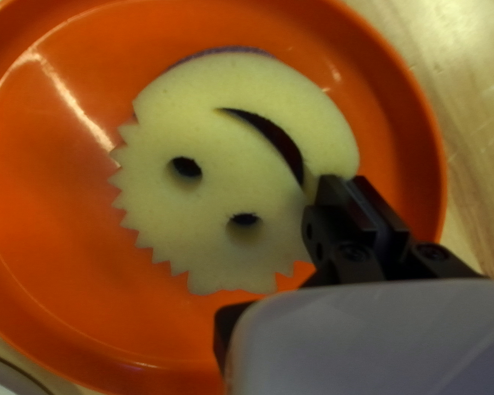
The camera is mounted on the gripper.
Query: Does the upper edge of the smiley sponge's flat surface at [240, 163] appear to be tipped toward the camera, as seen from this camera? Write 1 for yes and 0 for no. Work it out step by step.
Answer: Normal (right, down, forward): [-0.03, 0.49, -0.87]
Result: 1
